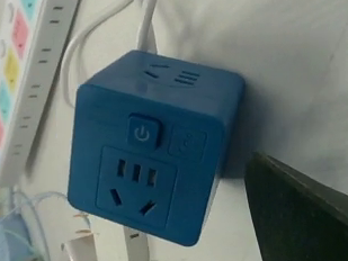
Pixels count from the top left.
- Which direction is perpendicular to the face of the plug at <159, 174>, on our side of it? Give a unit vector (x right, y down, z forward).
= (-0.26, 0.35, -0.90)
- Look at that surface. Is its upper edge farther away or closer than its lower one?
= Closer.
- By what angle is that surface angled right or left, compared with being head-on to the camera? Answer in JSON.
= {"direction": "left", "degrees": 19}
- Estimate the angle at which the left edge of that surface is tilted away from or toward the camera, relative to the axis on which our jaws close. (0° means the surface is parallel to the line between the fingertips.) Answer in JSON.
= {"direction": "away", "degrees": 21}
